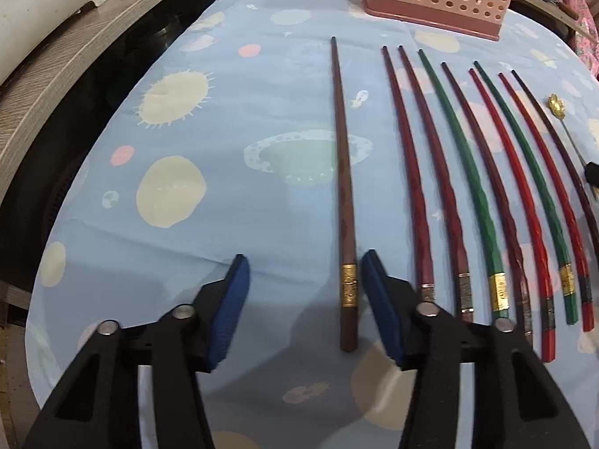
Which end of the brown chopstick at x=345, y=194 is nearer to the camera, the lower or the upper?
The lower end.
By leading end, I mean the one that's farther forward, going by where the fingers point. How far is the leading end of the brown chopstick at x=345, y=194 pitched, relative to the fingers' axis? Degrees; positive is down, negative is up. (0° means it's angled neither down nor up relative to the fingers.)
-44
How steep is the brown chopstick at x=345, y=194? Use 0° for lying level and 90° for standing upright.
0°.
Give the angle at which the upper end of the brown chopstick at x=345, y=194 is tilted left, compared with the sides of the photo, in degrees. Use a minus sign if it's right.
3
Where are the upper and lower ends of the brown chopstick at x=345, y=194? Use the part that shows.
x=332, y=37 and x=348, y=352
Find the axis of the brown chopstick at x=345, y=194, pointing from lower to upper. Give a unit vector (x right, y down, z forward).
[0.04, -0.92, 0.38]
